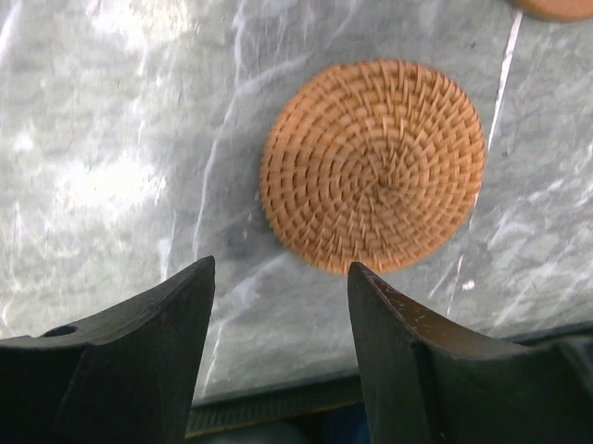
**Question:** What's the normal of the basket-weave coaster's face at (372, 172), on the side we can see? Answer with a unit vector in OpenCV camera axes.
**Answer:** [0.14, 0.42, -0.90]

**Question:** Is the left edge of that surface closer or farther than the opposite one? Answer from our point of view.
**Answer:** Closer

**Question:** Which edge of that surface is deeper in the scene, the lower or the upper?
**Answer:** Lower

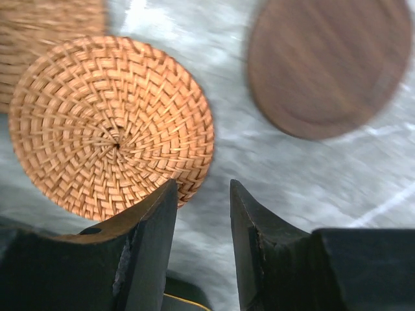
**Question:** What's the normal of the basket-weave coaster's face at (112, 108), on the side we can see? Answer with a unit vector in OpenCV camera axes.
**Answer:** [0.09, 0.26, -0.96]

